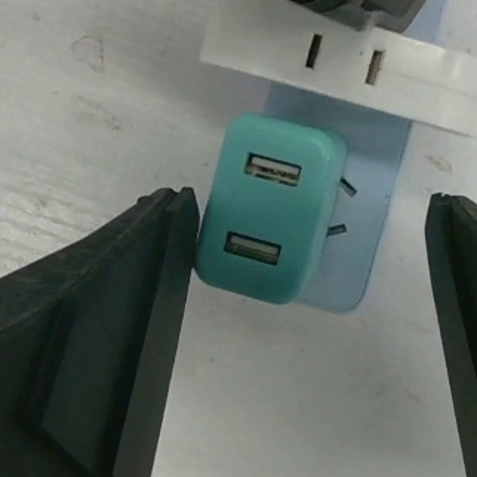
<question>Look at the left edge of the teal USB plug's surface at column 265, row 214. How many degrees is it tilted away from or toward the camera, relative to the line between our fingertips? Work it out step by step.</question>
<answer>Normal (right, down, forward): [-0.14, 0.17, -0.97]
Line between the fingertips: [0.99, 0.01, -0.12]
Result: 1 degree away</answer>
